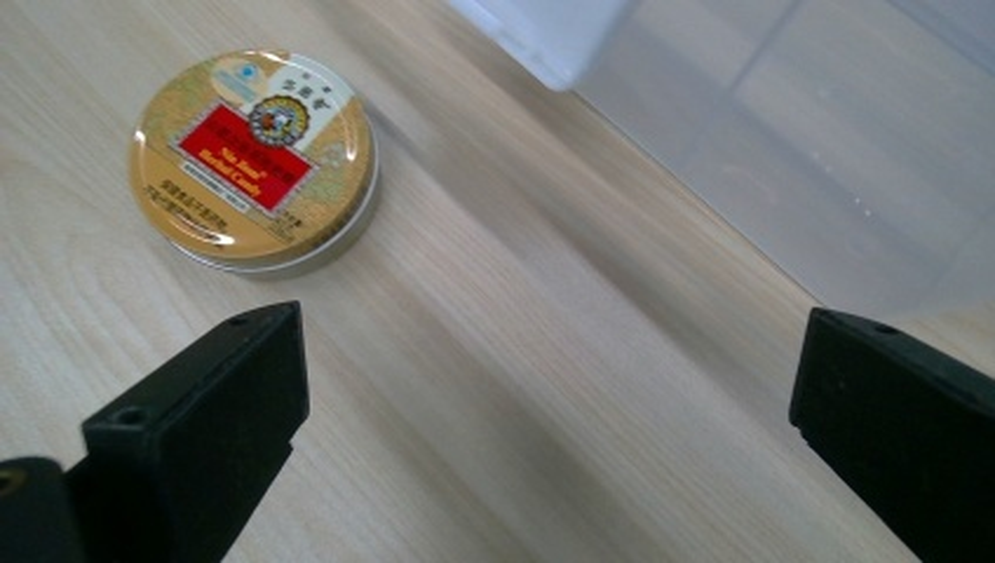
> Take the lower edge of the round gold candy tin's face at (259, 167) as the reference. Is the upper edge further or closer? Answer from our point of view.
further
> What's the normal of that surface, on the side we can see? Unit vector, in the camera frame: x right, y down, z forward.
[0.07, -0.28, -0.96]
